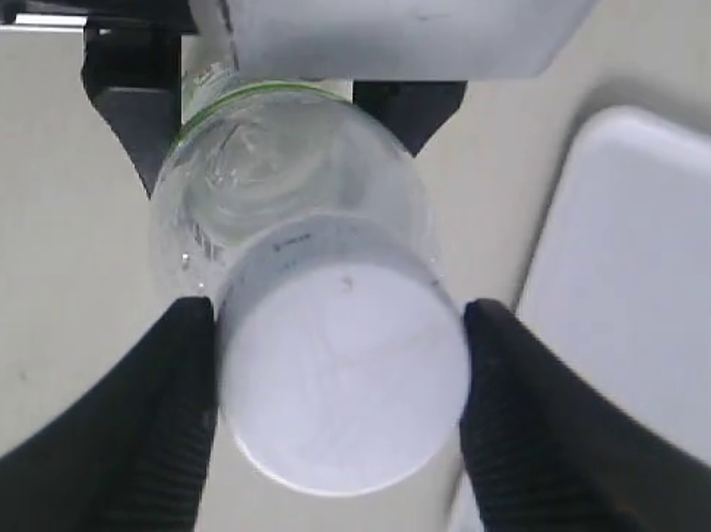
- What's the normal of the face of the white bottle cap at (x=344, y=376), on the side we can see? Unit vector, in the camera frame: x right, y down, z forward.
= x=0.13, y=0.29, z=-0.95
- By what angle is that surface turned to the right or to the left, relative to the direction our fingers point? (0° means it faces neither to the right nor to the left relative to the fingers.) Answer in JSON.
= {"direction": "right", "degrees": 5}
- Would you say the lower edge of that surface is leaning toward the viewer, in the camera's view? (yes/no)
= no
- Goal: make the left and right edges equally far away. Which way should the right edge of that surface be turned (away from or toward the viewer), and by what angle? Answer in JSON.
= {"turn": "toward", "degrees": 7}
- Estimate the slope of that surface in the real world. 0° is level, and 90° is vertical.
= 11°
